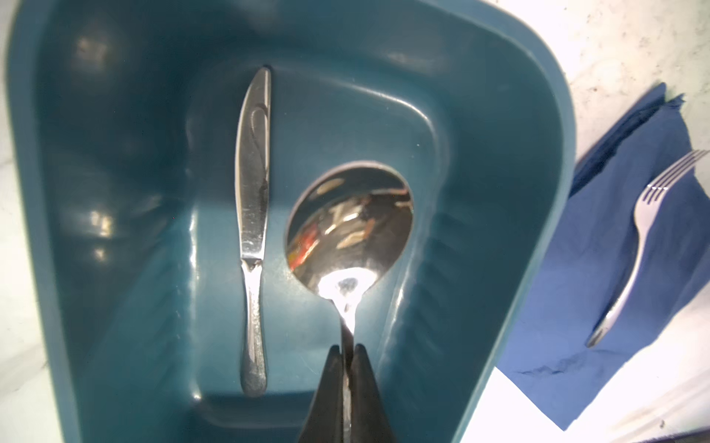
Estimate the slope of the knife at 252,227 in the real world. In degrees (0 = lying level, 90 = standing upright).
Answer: 1°
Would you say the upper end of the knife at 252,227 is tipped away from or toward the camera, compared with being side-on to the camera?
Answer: toward the camera
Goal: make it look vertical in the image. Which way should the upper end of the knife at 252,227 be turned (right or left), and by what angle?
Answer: 0°
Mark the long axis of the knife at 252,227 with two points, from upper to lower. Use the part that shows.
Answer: 252,64 and 252,397
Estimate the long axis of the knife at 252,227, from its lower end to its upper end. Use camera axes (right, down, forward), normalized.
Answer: (0.12, -0.94, -0.30)
